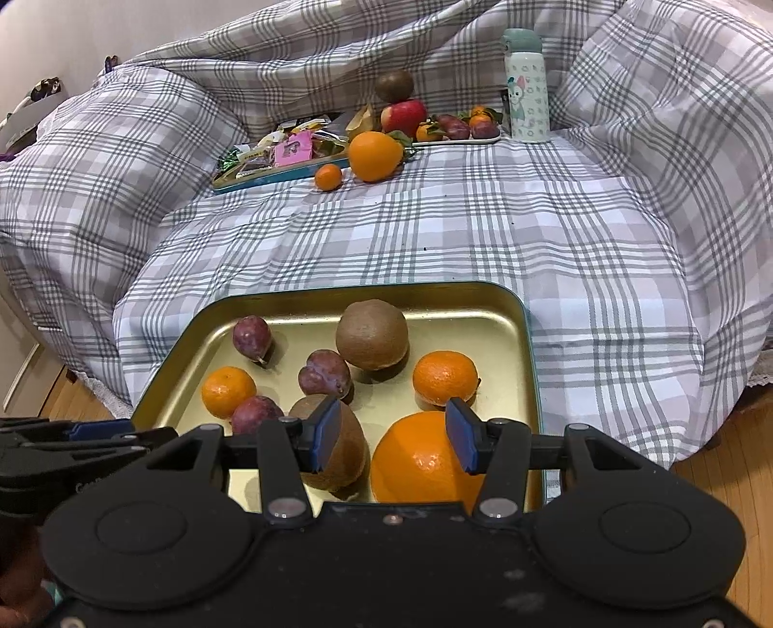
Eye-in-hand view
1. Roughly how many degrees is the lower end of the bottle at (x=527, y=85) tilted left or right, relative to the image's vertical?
6 degrees right
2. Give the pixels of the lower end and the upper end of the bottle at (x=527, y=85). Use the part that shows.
(x=532, y=143) and (x=519, y=28)
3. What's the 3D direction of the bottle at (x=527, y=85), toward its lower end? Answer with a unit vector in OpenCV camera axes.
x=0.17, y=0.82, z=0.55
